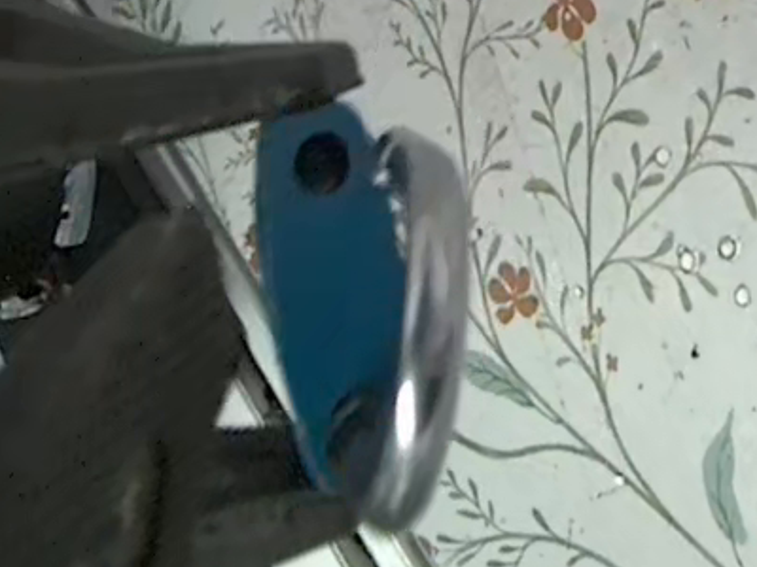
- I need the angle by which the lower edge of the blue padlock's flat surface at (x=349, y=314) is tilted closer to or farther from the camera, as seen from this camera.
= 7 degrees farther
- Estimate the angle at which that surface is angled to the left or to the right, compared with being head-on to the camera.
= 5 degrees left
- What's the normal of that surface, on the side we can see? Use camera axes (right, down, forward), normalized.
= (-0.07, 0.11, -0.99)
